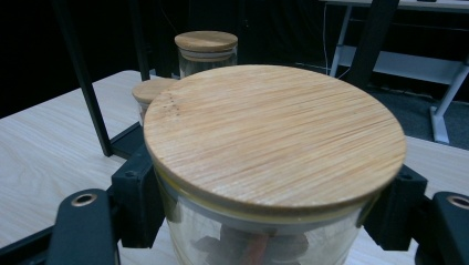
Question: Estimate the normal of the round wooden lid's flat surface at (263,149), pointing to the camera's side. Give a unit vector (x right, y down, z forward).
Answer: (0.03, -0.79, -0.61)

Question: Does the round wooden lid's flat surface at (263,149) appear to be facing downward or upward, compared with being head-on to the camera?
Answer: Up

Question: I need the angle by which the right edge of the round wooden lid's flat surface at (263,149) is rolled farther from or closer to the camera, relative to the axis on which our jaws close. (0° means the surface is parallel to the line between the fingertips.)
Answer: 1° farther

